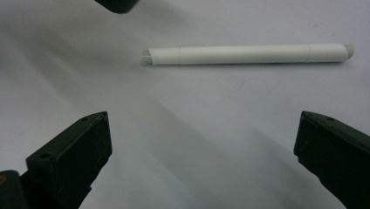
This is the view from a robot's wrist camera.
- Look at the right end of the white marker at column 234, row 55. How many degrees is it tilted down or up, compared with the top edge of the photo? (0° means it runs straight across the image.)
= 1 degree up
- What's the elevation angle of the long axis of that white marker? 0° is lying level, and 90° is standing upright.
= 1 degree
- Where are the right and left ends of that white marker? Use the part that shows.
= column 353, row 52 and column 142, row 57
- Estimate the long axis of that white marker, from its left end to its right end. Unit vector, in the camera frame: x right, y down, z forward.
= (0.99, 0.01, -0.14)
